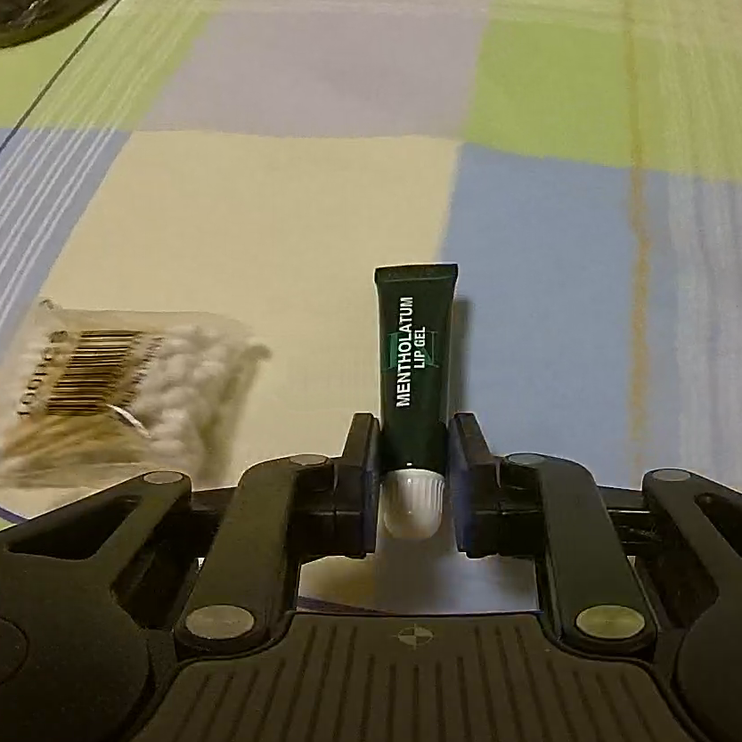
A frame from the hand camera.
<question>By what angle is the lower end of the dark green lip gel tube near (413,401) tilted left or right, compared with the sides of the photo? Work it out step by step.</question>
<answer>Ends: lower (411,538); upper (415,263)
Result: 1° left</answer>
